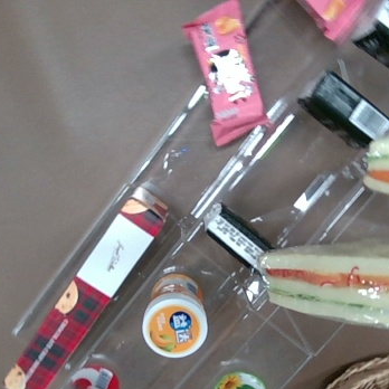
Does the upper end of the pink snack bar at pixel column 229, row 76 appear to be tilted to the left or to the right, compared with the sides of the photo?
to the left
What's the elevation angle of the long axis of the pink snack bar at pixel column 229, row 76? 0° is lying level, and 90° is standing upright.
2°
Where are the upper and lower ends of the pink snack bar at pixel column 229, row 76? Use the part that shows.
column 211, row 5 and column 245, row 139
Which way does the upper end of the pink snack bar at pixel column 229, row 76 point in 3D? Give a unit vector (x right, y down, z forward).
(-0.28, -0.95, -0.12)
